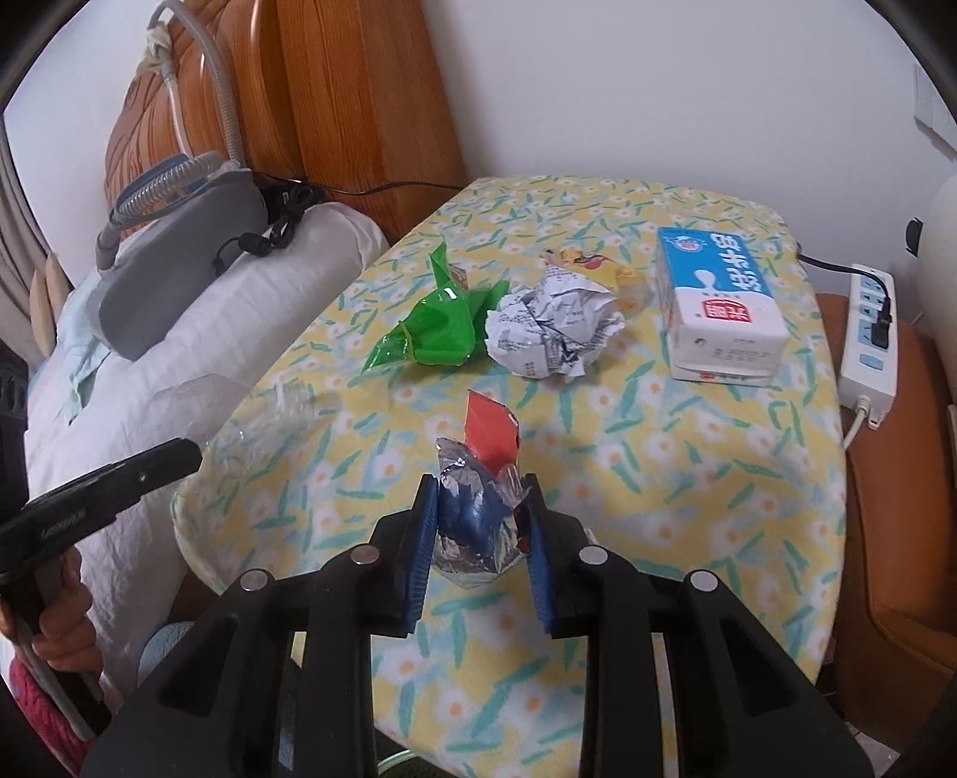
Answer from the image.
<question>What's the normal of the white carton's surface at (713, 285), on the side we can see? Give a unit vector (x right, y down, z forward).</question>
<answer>[-0.23, -0.63, -0.74]</answer>
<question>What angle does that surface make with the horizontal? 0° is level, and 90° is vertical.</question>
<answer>2°</answer>
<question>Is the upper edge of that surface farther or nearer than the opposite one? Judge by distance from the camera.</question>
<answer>farther</answer>
